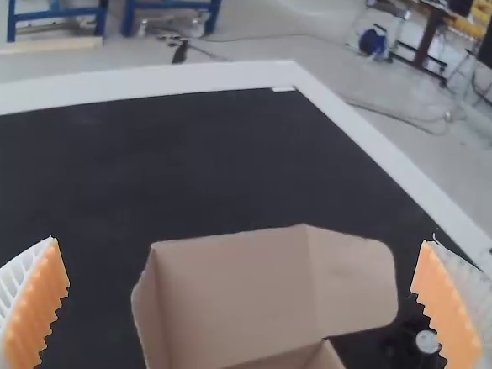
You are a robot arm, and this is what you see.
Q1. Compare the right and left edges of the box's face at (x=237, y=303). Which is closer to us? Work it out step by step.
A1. Normal (right, down, forward): x=0.40, y=-0.16, z=-0.90
Result: left

